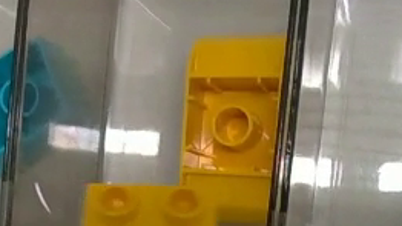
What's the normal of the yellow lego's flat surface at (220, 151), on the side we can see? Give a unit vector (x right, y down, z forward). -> x=-0.29, y=-0.16, z=-0.94
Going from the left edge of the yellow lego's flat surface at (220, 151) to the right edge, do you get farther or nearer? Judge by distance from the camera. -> nearer
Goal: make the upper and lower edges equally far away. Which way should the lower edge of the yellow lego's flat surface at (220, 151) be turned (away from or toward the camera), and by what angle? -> turn it away from the camera by 6°
